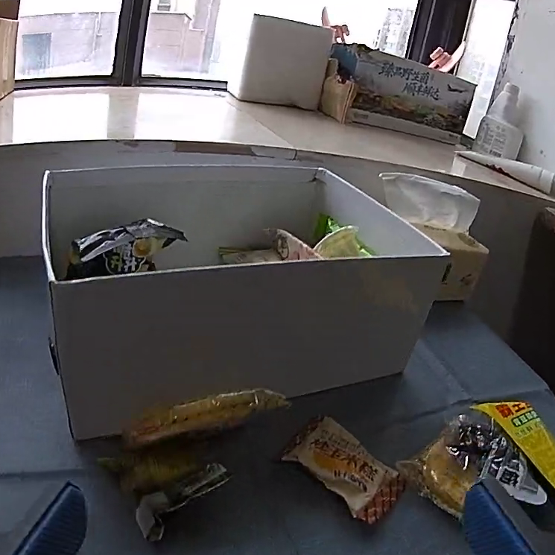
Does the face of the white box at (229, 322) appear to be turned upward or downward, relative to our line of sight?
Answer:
down
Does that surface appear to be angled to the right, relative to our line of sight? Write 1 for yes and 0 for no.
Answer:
1
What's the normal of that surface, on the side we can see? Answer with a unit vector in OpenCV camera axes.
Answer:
(0.44, 0.50, -0.75)
